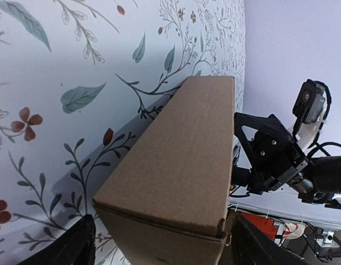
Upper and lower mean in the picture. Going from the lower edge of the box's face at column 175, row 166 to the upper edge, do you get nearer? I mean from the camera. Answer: No
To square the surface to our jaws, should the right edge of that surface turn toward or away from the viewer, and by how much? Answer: Turn it away from the viewer by 6°
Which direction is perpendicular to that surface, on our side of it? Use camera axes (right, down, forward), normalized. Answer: x=-0.08, y=-0.82, z=-0.56
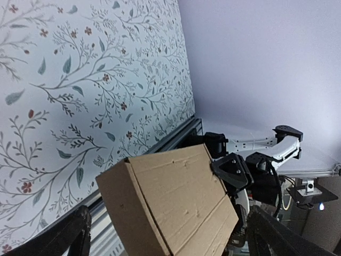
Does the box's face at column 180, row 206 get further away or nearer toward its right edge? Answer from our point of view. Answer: Further away
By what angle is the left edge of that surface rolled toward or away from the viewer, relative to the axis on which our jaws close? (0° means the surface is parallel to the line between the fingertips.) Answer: Toward by 48°
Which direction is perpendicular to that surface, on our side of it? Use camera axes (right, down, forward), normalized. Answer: x=0.75, y=-0.50, z=-0.44
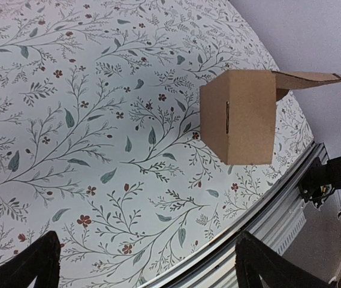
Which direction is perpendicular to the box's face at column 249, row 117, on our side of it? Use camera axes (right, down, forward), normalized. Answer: x=-0.05, y=0.21, z=-0.98
